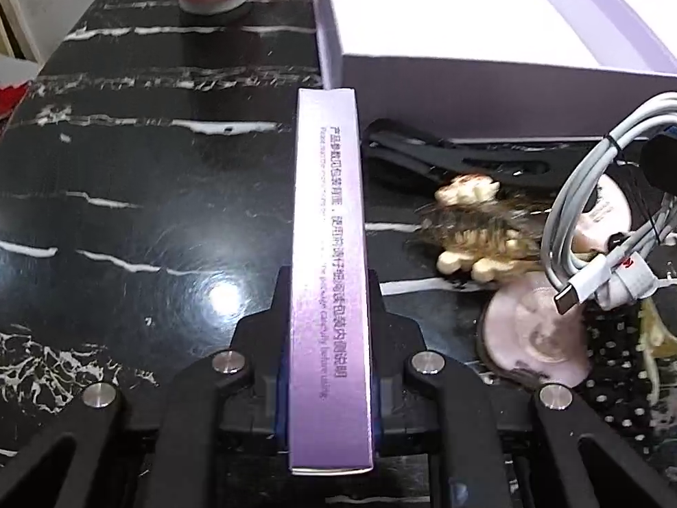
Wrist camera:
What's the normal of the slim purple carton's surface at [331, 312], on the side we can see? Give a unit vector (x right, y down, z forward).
(0.02, -0.39, -0.92)
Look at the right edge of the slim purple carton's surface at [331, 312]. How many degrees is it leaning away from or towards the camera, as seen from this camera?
0 degrees.
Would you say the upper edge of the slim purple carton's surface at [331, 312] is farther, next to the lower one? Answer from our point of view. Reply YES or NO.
YES
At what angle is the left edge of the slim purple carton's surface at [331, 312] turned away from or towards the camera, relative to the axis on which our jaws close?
1 degree away.
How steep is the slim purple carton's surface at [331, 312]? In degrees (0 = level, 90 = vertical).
4 degrees.
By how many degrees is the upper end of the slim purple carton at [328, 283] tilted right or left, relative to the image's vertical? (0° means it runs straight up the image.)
0 degrees.
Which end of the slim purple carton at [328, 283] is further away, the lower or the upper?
Upper.
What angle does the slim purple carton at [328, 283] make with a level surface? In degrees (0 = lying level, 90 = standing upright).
4 degrees.
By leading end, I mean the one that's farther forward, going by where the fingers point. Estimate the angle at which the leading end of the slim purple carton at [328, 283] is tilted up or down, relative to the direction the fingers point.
41 degrees up.
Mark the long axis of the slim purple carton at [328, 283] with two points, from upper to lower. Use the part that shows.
[327, 89] and [329, 475]
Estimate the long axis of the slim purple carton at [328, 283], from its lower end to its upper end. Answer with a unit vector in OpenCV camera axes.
(-0.02, -0.92, 0.39)
